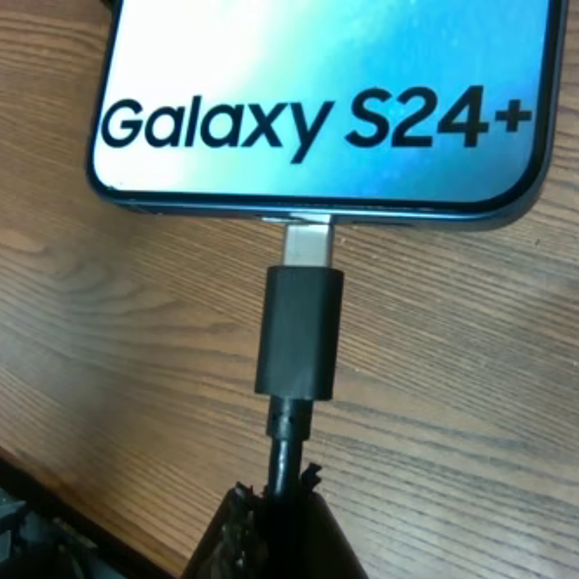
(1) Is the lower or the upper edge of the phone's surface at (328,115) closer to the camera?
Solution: Lower.
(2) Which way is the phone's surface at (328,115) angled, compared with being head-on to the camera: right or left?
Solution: Left.
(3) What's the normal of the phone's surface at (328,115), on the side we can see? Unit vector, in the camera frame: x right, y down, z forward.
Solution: (-0.36, -0.14, -0.92)
